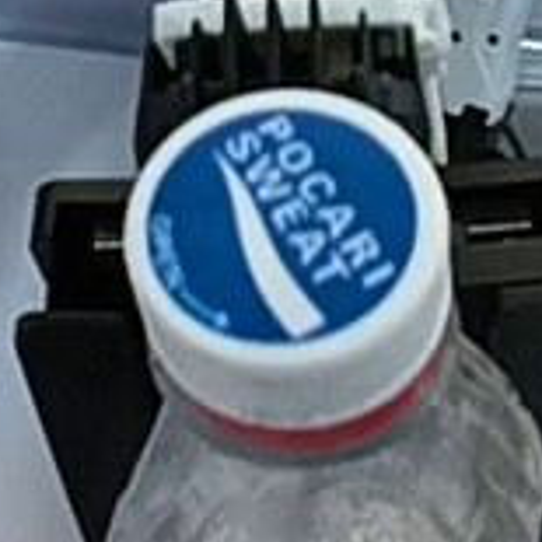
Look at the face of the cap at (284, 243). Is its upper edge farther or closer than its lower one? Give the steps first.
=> Normal (right, down, forward): (-0.08, -0.23, -0.97)
Result: Farther
